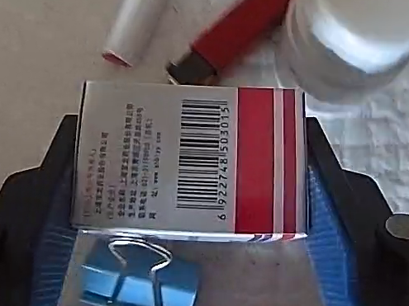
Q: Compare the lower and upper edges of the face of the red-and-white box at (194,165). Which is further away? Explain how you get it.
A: Normal (right, down, forward): [0.05, -0.22, -0.97]
Result: upper
